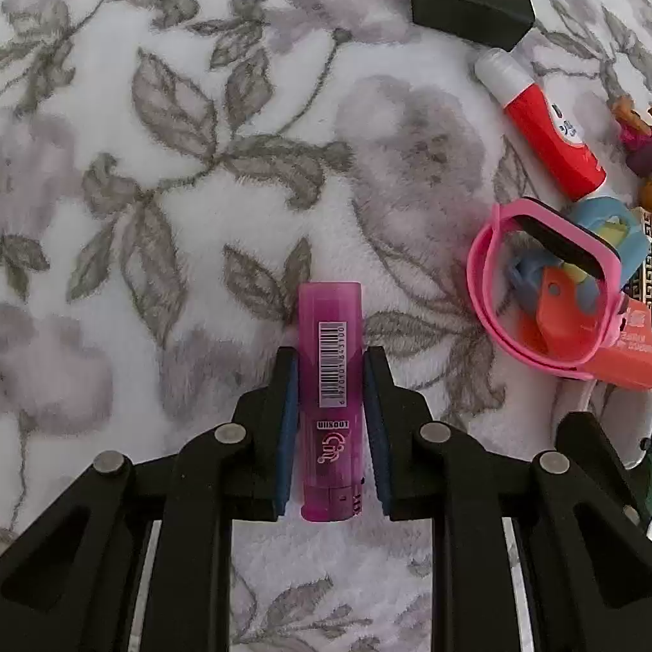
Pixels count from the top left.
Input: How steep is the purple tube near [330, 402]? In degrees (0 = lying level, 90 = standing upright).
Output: 1°.
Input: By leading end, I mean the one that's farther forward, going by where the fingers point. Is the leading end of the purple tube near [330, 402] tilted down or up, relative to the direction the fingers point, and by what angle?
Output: 68° up.
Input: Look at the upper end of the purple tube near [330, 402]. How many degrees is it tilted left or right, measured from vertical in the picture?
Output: 1° left.
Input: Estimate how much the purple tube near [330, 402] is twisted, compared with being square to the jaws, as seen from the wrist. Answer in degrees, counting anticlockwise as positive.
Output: 2
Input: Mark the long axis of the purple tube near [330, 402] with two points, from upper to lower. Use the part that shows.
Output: [327, 282] and [332, 521]
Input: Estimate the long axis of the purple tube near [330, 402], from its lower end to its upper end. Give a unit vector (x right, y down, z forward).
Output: [-0.02, -1.00, -0.06]
